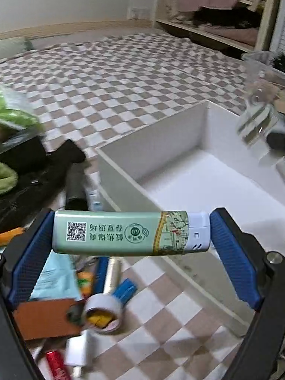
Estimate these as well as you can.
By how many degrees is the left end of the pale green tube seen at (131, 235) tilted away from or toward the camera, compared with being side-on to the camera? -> 3° toward the camera
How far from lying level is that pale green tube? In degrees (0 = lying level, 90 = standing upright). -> 2°
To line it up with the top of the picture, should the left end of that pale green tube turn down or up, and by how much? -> turn it 1° up
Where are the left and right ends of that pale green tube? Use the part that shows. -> (52, 232) and (211, 231)
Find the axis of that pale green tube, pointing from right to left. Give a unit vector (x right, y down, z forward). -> x=-1.00, y=0.00, z=-0.09
